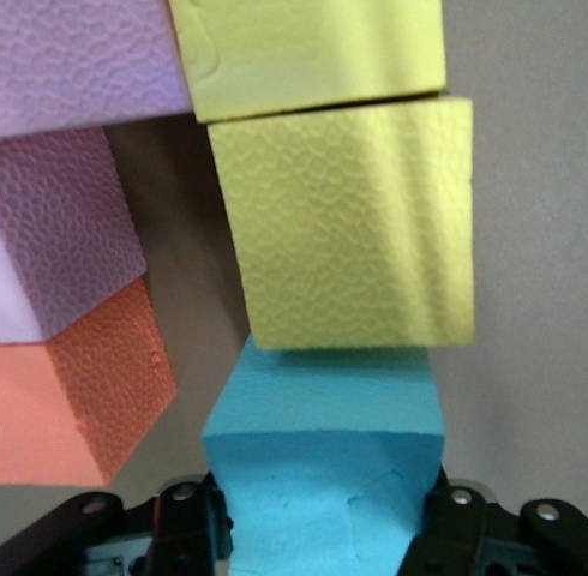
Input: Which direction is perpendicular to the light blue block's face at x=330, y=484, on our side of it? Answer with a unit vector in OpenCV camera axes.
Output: x=-0.08, y=0.40, z=-0.91
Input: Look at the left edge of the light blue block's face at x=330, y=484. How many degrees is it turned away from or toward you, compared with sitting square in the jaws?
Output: Toward me by 3°.
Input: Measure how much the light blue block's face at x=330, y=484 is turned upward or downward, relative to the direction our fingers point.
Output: Downward by 20°.
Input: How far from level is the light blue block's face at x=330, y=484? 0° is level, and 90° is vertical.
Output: 10°.
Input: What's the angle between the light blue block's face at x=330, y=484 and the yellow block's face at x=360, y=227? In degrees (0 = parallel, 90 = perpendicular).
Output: 10°.
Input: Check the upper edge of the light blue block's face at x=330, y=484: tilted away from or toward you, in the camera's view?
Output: Toward me.
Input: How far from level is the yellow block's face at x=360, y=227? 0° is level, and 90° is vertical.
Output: 1°.
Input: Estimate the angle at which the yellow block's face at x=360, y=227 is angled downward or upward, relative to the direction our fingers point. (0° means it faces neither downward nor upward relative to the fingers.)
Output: Downward by 20°.
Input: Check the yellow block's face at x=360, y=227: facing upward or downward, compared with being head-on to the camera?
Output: Downward.
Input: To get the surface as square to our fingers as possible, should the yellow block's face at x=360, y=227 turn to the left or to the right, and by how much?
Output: Turn it to the right by 8°.
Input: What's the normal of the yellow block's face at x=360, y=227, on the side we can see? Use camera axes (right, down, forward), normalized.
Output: x=-0.26, y=0.41, z=-0.88
